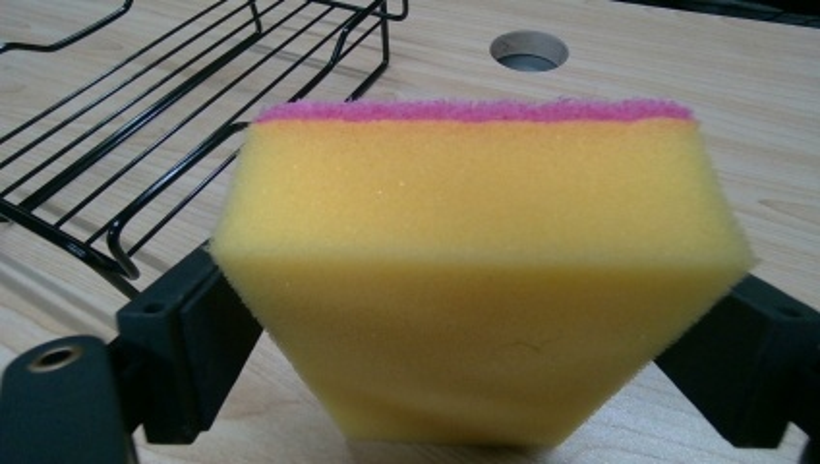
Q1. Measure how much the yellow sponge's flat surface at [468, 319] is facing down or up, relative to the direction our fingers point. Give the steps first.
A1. Normal (right, down, forward): x=-0.07, y=0.79, z=-0.61
Fingers: x=-0.01, y=-0.31, z=0.95
Result: 34° down

